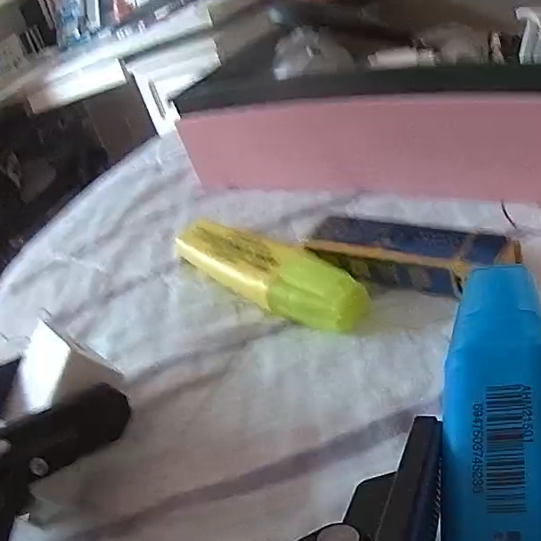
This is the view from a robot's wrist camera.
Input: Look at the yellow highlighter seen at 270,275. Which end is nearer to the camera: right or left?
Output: The right end
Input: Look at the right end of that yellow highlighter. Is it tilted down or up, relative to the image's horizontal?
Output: Down
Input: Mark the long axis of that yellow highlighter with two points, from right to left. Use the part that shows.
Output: 364,316 and 178,233
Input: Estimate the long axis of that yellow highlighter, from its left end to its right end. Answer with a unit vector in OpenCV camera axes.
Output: x=0.60, y=0.26, z=-0.76
